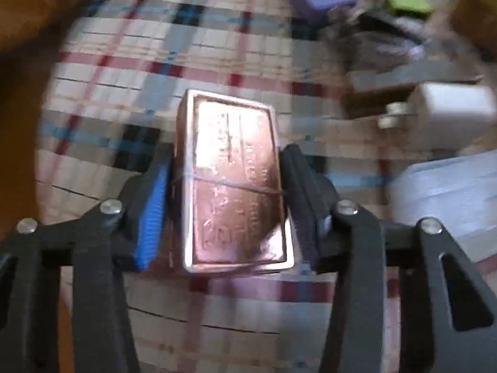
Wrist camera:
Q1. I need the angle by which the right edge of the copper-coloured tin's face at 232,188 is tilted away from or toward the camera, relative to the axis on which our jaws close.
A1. away from the camera by 20 degrees

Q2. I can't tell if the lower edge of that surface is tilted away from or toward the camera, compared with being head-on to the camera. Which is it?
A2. toward the camera

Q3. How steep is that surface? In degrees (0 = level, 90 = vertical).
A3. 21 degrees

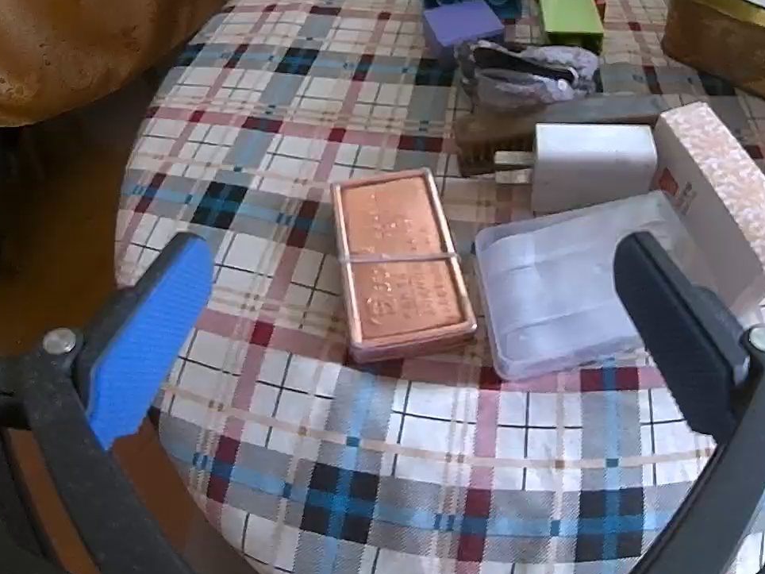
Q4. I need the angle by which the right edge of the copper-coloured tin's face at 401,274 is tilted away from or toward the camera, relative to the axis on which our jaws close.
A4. toward the camera by 2 degrees

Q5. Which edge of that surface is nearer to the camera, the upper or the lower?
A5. the lower edge

